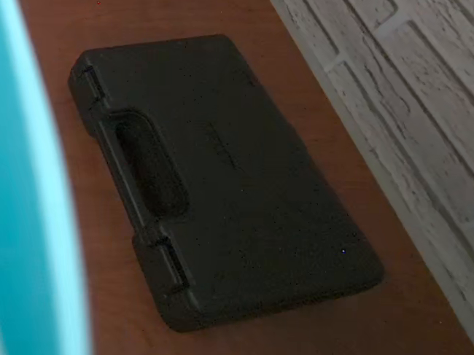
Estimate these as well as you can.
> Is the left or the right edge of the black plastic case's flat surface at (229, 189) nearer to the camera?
the left edge
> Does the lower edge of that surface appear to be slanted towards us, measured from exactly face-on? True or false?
true
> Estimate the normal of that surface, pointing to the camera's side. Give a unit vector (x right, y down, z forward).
[0.48, -0.40, -0.78]
